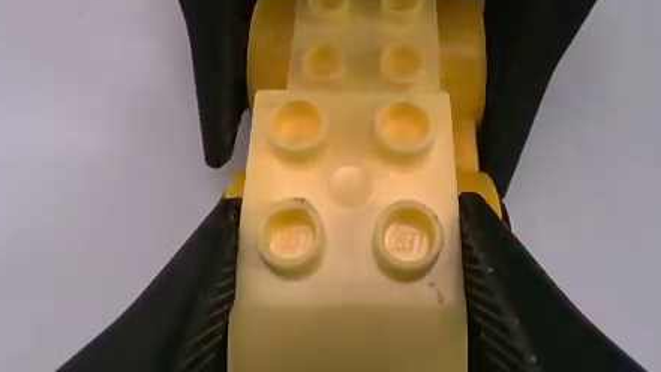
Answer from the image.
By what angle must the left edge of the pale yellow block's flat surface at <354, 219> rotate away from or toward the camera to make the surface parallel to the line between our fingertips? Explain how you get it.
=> Normal (right, down, forward): x=-0.04, y=-0.31, z=-0.95
Line between the fingertips: x=1.00, y=0.00, z=-0.04
Result: 0 degrees.
